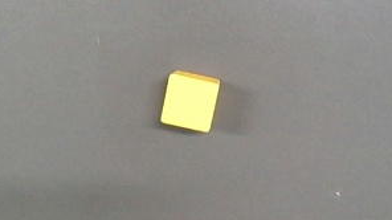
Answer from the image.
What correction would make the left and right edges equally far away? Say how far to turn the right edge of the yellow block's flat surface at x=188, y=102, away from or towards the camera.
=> turn it away from the camera by 4°
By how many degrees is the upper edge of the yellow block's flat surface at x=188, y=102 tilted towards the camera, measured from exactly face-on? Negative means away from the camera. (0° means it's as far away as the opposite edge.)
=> 6
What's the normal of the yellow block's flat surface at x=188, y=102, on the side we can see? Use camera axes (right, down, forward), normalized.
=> x=-0.06, y=0.12, z=-0.99
